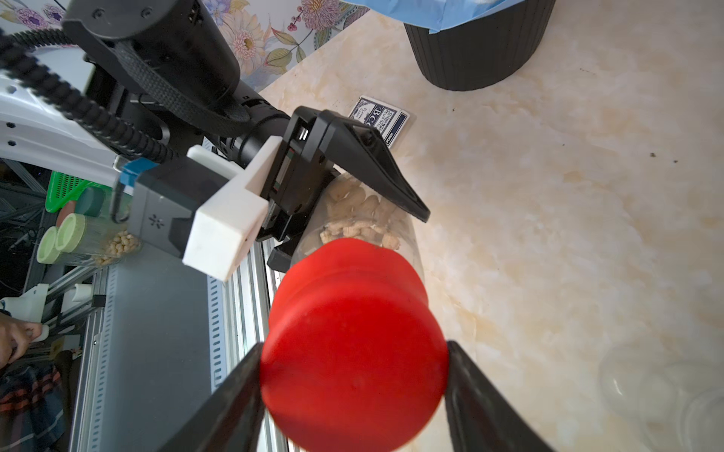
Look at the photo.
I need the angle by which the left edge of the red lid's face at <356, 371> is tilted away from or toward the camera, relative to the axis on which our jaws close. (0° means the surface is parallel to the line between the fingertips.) 2° toward the camera.
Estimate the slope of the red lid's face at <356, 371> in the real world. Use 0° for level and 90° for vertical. 36°.
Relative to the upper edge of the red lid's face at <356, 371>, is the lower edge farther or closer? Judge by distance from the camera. Farther.
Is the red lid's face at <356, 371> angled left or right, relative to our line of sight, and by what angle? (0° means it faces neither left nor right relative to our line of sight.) 3° right.
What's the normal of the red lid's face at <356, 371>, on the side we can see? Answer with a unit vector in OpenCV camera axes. (0.06, 0.18, -0.98)
